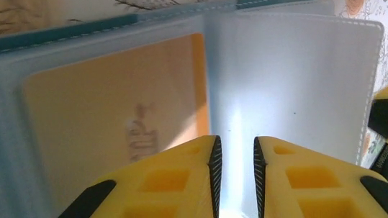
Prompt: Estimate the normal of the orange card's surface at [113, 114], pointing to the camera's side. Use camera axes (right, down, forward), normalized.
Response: [0.55, 0.35, -0.76]

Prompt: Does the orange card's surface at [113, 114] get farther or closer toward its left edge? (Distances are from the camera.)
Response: closer

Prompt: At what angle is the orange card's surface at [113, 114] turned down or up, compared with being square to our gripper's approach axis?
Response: up by 11 degrees

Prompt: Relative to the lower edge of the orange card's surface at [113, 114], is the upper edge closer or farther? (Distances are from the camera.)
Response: closer

